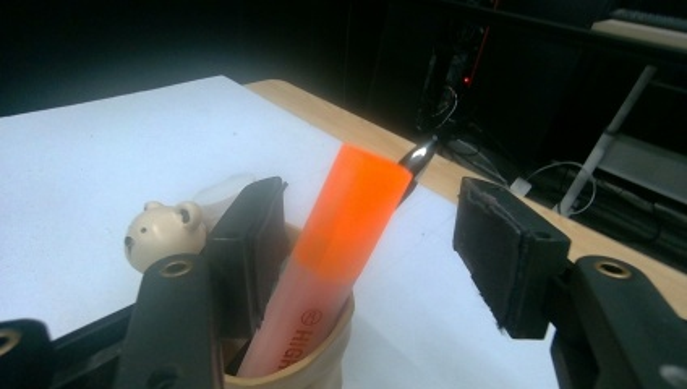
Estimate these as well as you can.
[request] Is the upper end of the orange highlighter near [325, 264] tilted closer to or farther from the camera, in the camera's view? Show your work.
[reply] Ends: upper [380, 155]; lower [262, 388]
Axis, lower to upper (right, down, forward): [0.43, -0.87, -0.26]
Result: Closer to the camera
